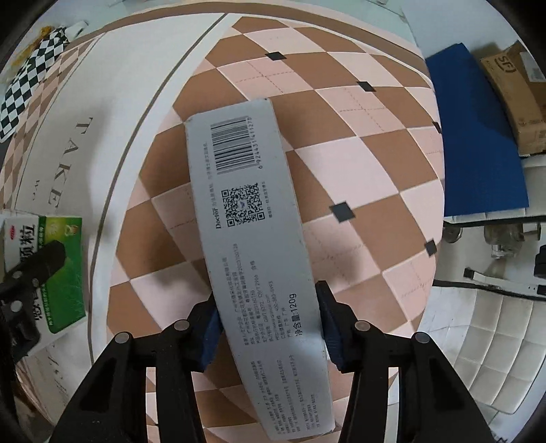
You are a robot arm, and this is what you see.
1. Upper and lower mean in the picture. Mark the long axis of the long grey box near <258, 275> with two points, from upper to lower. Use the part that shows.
<224, 104> and <303, 440>
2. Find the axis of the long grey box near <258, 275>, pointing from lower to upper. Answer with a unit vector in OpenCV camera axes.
[-0.22, -0.97, 0.09]
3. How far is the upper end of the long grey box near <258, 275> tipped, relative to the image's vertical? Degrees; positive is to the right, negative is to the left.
-13
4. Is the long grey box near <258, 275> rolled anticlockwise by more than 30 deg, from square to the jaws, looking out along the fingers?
no
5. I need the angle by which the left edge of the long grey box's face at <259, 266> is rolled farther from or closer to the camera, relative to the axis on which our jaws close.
closer to the camera by 1 deg
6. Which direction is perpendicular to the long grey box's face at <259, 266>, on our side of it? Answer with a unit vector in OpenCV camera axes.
[0.03, -0.10, -0.99]
